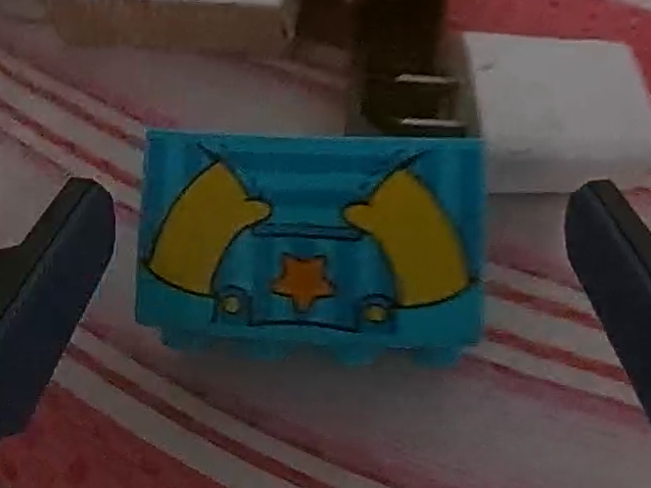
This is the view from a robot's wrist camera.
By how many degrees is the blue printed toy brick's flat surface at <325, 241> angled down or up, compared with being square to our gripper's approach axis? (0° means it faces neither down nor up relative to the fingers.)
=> 35° up
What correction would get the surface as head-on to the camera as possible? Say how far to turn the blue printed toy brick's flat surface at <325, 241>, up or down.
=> 0°
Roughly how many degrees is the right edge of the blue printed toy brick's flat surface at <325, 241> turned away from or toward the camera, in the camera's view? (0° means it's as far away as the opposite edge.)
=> 4° toward
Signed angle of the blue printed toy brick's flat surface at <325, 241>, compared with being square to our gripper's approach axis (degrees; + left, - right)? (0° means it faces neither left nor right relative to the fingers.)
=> 3
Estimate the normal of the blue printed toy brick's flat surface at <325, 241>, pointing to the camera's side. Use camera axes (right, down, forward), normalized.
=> x=-0.06, y=0.01, z=-1.00
